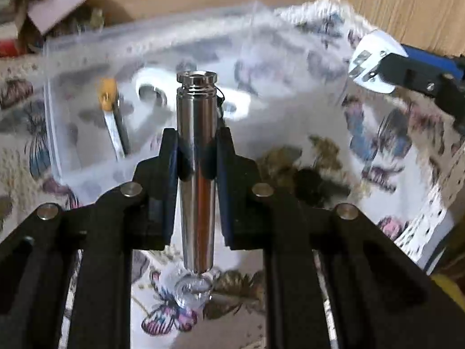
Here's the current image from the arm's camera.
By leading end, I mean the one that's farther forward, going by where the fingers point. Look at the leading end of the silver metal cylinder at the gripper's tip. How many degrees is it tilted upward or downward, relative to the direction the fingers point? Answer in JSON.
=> {"direction": "up", "degrees": 73}
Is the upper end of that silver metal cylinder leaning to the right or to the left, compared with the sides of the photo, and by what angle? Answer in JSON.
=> {"direction": "left", "degrees": 1}
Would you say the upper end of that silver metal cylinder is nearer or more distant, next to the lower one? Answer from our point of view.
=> nearer
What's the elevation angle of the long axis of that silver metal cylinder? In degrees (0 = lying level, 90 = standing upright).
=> 49°
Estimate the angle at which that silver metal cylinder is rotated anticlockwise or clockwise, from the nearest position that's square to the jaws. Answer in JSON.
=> {"direction": "anticlockwise", "degrees": 1}
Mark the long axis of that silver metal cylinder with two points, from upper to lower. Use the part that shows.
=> (196,71) and (198,273)
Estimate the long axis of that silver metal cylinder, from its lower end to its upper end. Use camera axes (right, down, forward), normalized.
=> [0.01, -0.94, -0.34]
